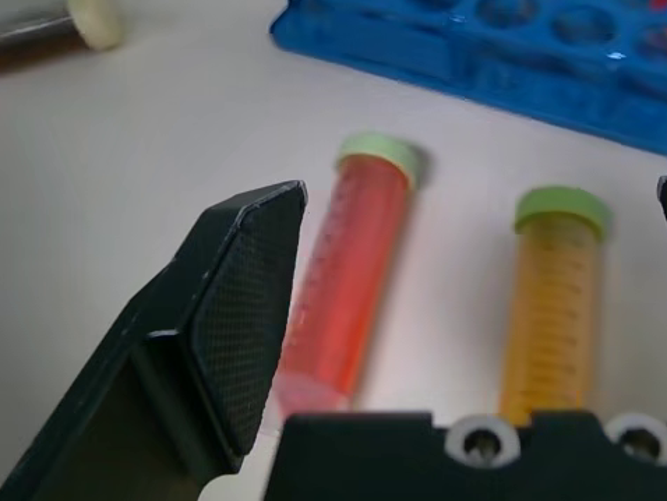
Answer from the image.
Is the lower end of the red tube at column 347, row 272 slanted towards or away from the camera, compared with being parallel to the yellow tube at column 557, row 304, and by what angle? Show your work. Ends: lower column 300, row 420; upper column 390, row 137
Axis, upper to lower (right, down, forward): x=-0.29, y=0.89, z=-0.36
Other ends: lower column 544, row 430; upper column 570, row 187
Other axis, upper to lower: x=-0.29, y=0.89, z=-0.35
Result: towards by 1°
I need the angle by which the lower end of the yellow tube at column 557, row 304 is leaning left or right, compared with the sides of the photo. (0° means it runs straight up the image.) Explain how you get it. Ends: lower column 544, row 430; upper column 570, row 187
Result: left by 6°
